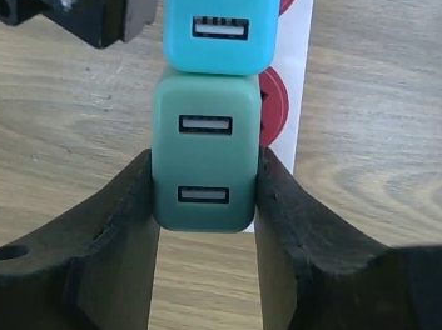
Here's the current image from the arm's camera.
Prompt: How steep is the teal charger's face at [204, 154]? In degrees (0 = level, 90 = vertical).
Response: 7 degrees

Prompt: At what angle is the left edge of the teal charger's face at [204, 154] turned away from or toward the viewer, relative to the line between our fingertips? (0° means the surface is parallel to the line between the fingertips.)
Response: 0 degrees

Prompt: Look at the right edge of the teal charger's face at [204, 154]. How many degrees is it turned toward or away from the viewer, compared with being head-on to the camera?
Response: 2 degrees toward the viewer

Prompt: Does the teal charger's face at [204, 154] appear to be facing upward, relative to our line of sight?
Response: no

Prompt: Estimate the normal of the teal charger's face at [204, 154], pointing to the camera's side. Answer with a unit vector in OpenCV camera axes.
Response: (-0.01, 0.36, -0.93)

